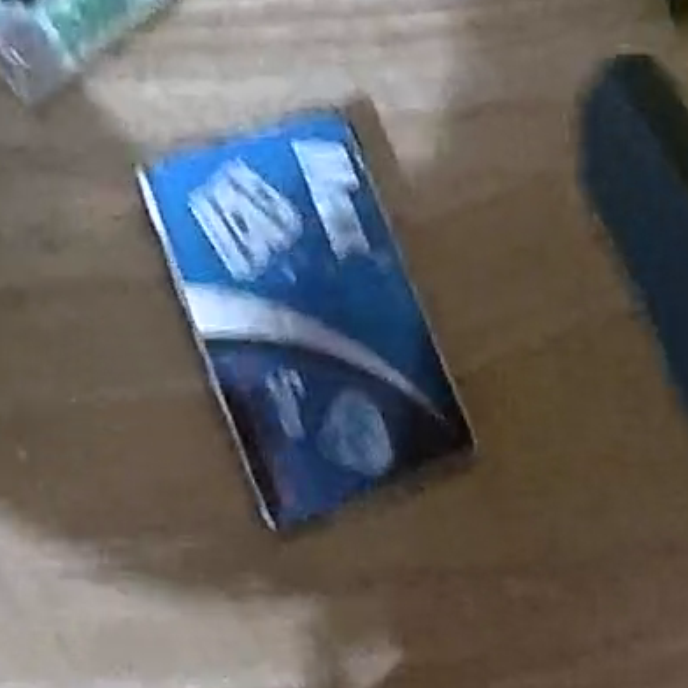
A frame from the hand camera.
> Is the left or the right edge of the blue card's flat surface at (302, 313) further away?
Right.
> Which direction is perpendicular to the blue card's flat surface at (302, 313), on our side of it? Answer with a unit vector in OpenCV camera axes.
[0.22, -0.11, -0.97]
